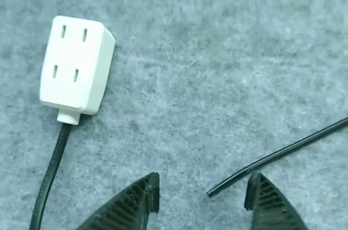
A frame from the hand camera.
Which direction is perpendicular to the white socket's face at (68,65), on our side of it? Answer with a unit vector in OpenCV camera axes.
[-0.10, -0.13, -0.99]
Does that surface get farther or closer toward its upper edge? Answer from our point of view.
farther
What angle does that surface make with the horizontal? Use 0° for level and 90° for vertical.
2°
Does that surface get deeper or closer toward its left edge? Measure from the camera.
deeper
